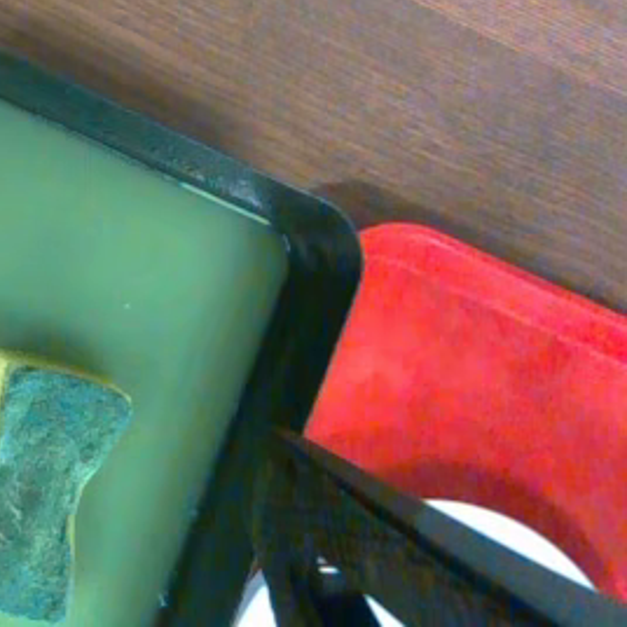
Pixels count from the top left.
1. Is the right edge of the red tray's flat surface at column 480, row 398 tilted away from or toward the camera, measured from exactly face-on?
Away from the camera.
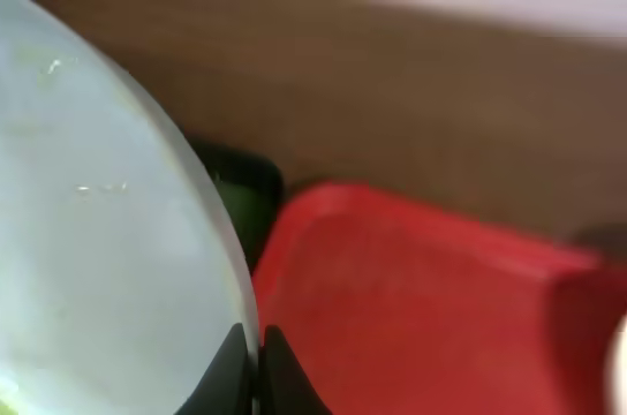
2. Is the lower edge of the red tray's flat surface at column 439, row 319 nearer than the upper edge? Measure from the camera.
Yes.
